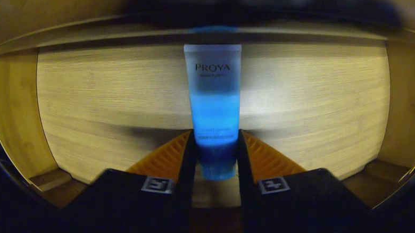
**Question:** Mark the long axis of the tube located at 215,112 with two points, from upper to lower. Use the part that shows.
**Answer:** 212,43 and 219,180

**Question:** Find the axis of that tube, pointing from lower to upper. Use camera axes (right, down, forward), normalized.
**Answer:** (-0.05, -0.86, -0.50)

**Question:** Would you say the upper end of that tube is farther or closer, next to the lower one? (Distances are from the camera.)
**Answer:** Closer

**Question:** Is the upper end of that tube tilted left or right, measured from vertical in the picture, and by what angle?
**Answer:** Left by 3°

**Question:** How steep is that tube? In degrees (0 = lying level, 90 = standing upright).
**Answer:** 16°

